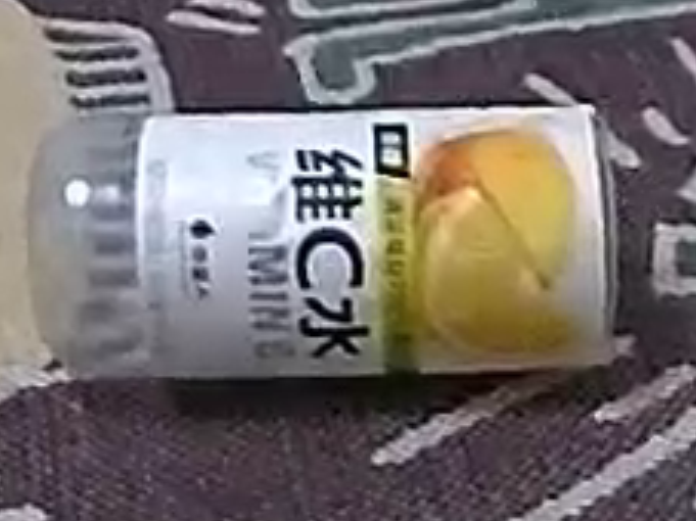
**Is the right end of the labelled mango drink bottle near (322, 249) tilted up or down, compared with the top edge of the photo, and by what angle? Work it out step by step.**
Ends: right (612, 238); left (32, 252)
Result: 1° up

